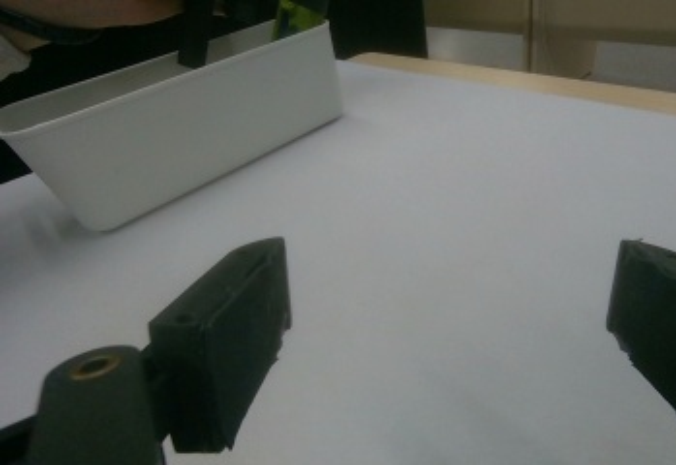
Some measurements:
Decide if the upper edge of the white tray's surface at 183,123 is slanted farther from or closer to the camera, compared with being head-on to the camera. Closer
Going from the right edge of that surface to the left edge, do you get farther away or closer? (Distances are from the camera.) Closer
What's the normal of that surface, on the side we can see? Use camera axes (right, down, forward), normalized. x=0.55, y=0.41, z=-0.73
